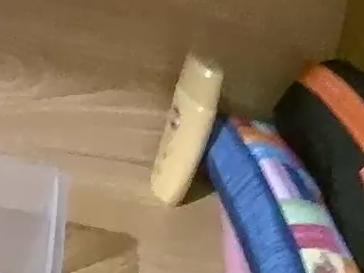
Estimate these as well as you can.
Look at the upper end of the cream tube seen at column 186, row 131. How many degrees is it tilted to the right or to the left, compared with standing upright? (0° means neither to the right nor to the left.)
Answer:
1 deg left
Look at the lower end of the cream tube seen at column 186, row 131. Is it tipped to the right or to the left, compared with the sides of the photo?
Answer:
left
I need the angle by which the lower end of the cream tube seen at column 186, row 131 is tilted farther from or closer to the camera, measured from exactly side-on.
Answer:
25 deg farther
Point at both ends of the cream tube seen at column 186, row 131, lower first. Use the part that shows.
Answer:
column 162, row 204 and column 205, row 57
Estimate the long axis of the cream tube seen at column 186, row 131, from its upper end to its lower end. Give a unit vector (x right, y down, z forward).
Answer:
x=-0.30, y=0.85, z=0.42
